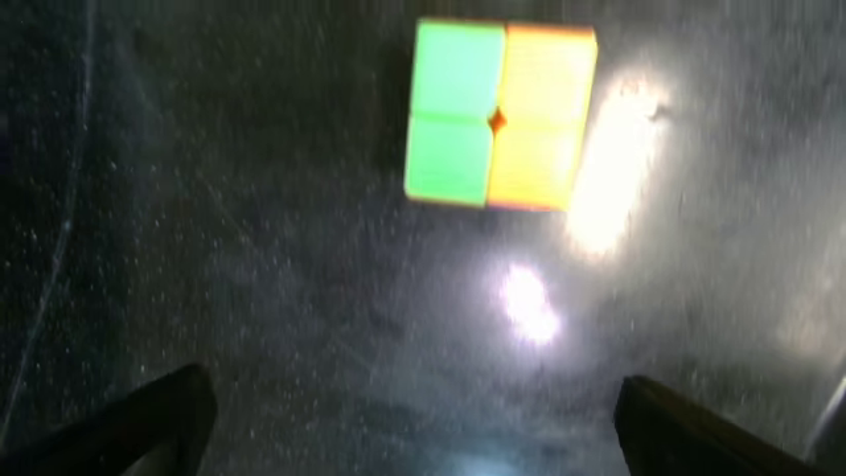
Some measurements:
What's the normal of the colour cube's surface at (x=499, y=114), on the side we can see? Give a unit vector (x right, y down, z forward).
(-0.09, 0.25, -0.97)

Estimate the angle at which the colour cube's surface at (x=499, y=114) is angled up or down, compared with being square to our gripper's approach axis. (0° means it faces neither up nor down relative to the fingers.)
13° up.

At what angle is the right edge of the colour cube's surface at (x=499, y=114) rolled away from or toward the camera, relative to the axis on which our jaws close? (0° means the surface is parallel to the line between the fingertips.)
5° toward the camera.

